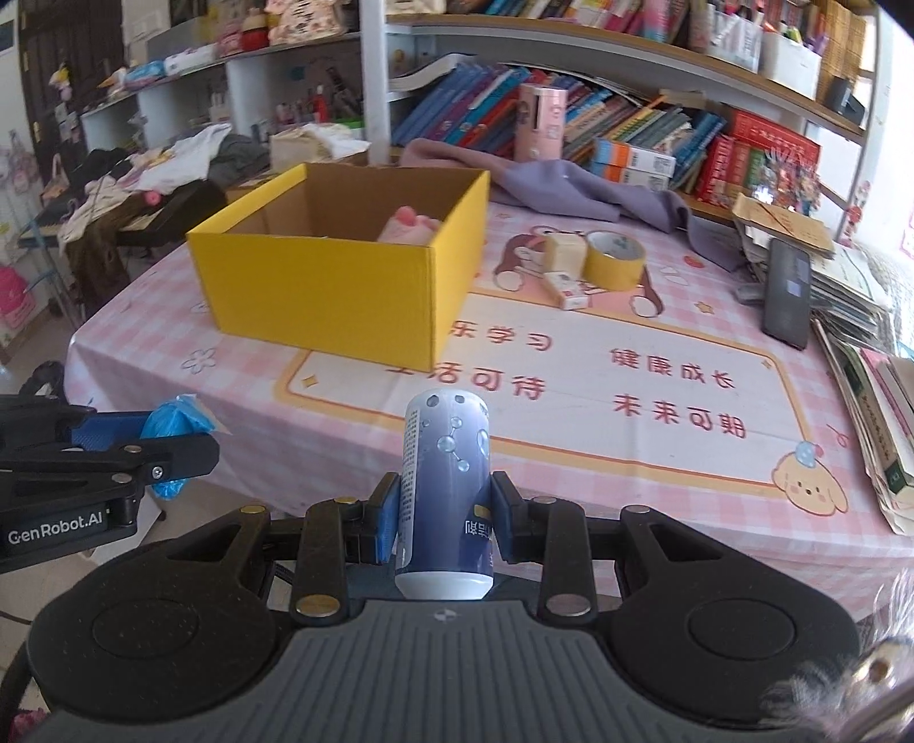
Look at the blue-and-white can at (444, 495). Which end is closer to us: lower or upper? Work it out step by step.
Ends: lower (438, 601); upper (449, 388)
Axis, upper to lower (right, down, forward): x=-0.03, y=0.77, z=-0.64
Result: the lower end
